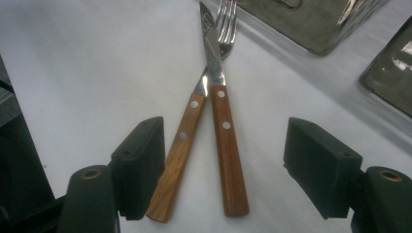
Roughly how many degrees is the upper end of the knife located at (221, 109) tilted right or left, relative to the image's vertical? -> left by 9°
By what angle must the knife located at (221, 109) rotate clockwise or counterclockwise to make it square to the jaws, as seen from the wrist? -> turn it clockwise by 8°
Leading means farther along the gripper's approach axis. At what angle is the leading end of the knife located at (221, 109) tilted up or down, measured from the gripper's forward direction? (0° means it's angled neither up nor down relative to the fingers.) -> up by 46°
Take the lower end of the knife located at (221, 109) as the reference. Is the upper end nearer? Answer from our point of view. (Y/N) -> N
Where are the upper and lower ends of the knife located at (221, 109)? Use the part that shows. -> (204, 1) and (238, 216)
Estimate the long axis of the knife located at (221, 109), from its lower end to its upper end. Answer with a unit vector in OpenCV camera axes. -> [-0.10, -0.89, 0.45]
